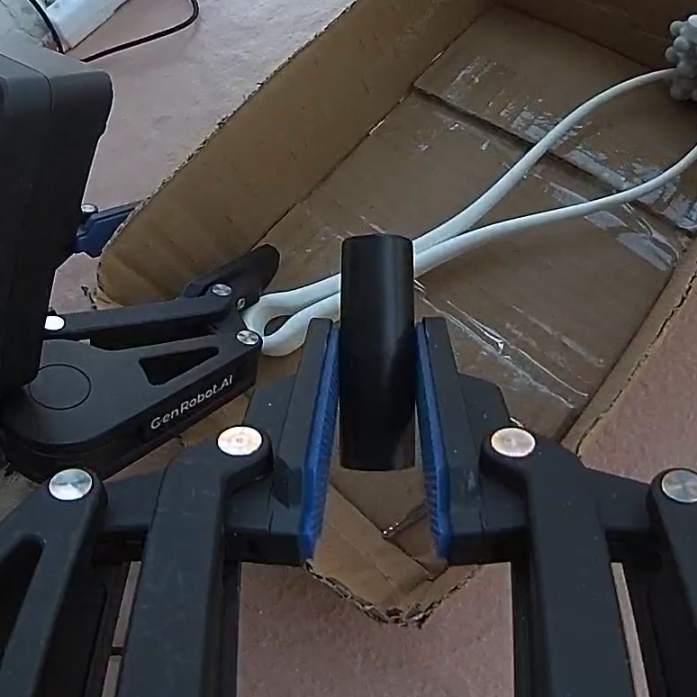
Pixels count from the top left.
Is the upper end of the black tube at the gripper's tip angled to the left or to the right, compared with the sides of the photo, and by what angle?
2 degrees to the right.
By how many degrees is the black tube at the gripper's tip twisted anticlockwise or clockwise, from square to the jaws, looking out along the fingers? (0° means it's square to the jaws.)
3 degrees clockwise.
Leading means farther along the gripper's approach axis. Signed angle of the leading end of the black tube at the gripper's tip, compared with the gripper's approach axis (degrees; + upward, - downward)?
60
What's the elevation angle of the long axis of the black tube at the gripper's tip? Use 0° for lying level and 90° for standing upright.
16 degrees.
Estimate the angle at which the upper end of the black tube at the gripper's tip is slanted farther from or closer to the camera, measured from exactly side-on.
1 degree closer to the camera.
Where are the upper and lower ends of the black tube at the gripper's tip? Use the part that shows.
(383, 235) and (373, 470)
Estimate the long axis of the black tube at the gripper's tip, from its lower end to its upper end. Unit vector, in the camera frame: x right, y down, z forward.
(0.05, -1.00, -0.01)
